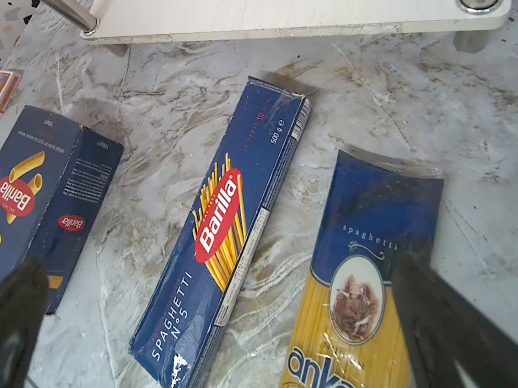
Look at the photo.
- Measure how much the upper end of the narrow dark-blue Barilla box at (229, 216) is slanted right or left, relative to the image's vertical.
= 23 degrees right
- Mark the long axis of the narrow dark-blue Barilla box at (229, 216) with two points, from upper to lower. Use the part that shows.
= (283, 86) and (159, 383)
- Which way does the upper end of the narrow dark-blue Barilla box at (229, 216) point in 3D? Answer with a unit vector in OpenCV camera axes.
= x=0.42, y=-0.91, z=0.04
